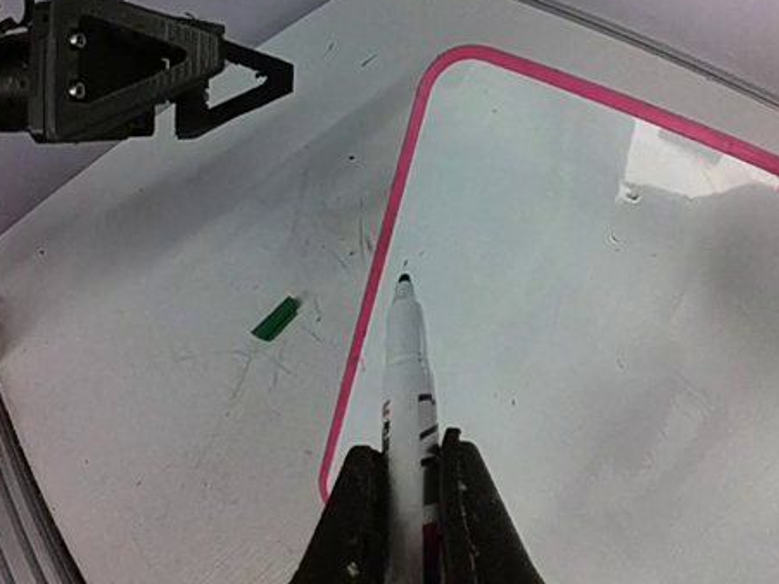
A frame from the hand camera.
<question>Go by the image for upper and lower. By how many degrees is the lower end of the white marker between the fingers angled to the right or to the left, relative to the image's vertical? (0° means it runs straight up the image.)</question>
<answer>to the right by 2 degrees</answer>
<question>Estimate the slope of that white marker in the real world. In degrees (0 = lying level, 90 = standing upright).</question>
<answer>23 degrees</answer>
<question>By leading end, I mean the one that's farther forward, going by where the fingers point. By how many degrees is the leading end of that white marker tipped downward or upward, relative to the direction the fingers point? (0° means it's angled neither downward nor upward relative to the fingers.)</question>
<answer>downward by 3 degrees</answer>
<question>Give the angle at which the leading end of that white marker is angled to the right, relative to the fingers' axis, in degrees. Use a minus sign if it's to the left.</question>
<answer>-1</answer>
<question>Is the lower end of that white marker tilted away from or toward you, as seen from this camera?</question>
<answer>toward me</answer>
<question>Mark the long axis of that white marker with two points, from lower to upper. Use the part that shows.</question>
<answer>(416,583) and (405,273)</answer>
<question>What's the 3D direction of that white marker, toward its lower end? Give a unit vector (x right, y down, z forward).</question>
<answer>[0.00, 0.57, -0.82]</answer>
